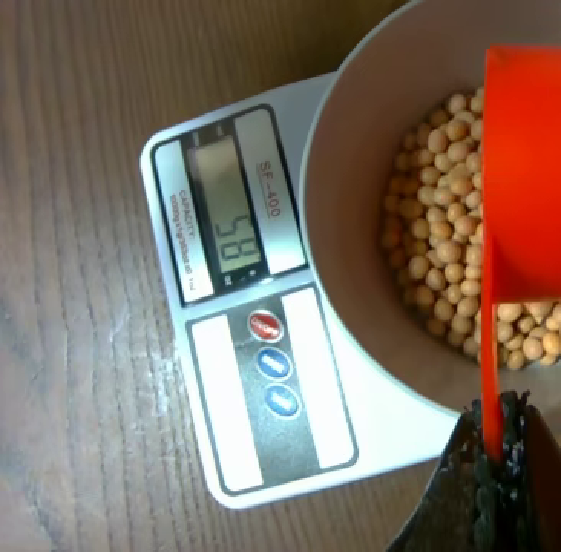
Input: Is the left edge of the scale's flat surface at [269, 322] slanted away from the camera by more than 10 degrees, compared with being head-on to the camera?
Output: Yes
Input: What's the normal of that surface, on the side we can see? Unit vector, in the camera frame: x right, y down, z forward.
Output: (-0.49, -0.07, -0.87)
